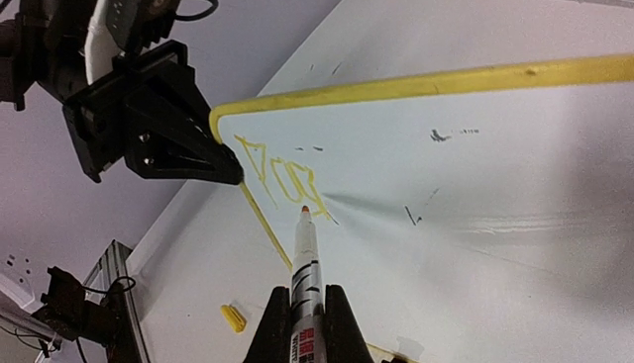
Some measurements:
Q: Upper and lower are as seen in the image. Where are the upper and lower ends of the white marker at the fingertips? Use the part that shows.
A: <305, 206> and <307, 362>
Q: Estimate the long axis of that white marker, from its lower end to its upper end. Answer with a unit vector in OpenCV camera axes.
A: (-0.04, -0.34, 0.94)
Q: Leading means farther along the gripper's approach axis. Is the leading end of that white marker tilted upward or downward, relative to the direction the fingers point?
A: Down
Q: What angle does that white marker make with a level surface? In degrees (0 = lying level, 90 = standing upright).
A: 26 degrees
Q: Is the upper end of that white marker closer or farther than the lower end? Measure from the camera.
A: Farther
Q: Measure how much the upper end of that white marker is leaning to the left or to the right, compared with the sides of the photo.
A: Left by 1 degree
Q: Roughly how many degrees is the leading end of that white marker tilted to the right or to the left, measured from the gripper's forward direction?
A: Left by 1 degree
